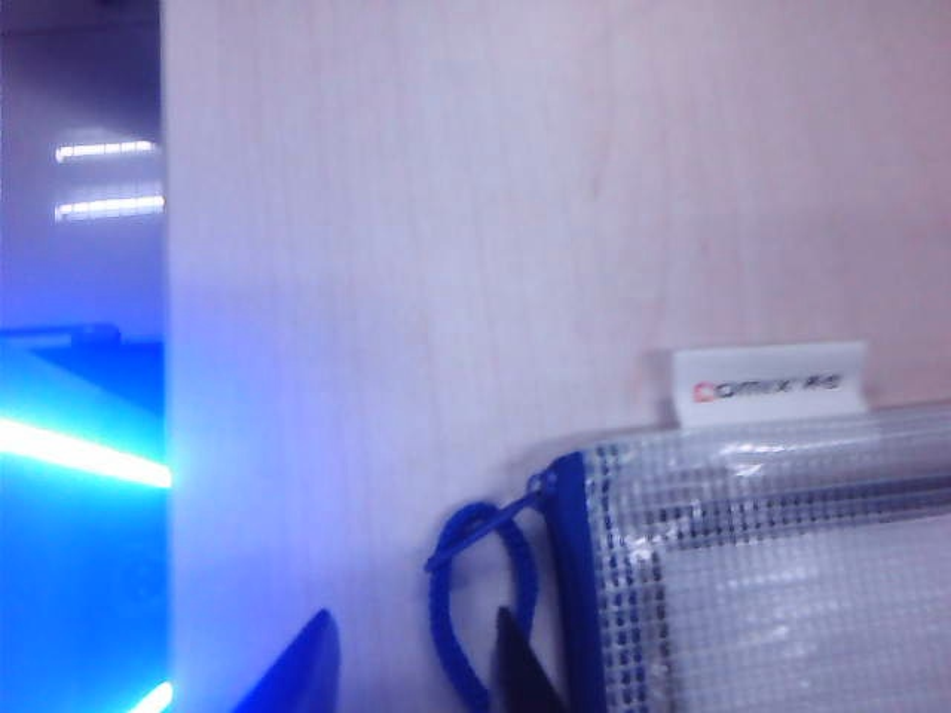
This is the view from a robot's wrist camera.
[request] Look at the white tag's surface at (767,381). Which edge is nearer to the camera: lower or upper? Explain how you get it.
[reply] Normal (right, down, forward): x=0.01, y=-0.18, z=-0.98
Result: lower
